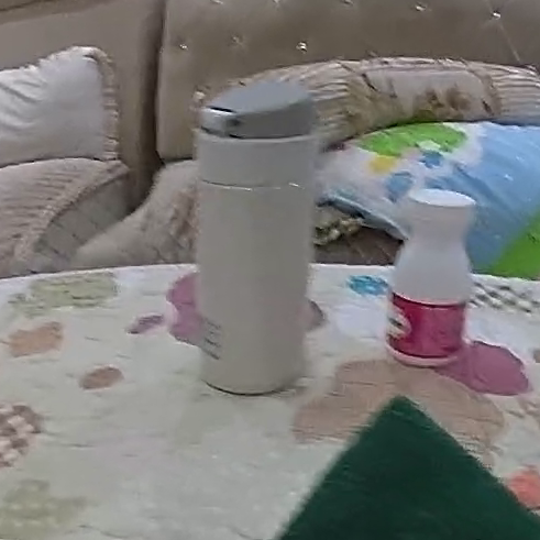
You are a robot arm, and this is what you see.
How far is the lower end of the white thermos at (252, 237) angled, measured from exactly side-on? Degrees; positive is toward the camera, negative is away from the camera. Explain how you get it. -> Ends: lower (252, 395); upper (257, 80)
Axis, upper to lower (right, down, forward): [-0.01, 0.92, 0.39]
Result: -22
